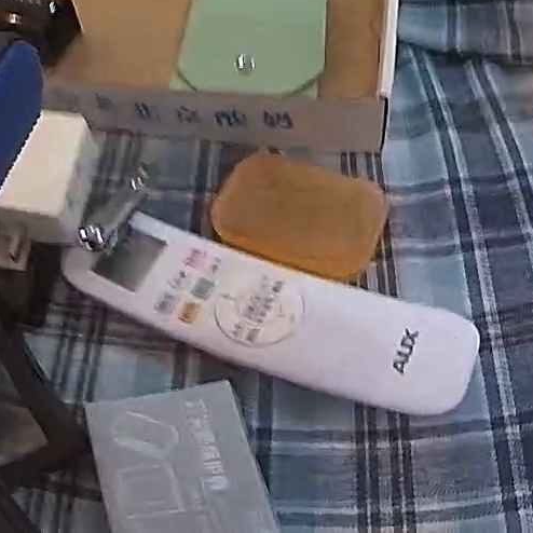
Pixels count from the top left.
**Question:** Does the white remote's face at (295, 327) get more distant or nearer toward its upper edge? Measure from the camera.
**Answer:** More distant

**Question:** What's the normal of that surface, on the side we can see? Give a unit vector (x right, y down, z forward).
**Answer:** x=-0.09, y=-0.46, z=-0.88

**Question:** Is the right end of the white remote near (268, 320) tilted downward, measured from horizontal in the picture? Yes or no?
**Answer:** Yes

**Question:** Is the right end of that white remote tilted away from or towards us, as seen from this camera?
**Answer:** Towards us

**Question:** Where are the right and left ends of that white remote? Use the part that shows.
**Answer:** (472, 375) and (74, 237)

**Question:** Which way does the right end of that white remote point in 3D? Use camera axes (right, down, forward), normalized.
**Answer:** x=0.91, y=0.33, z=-0.27

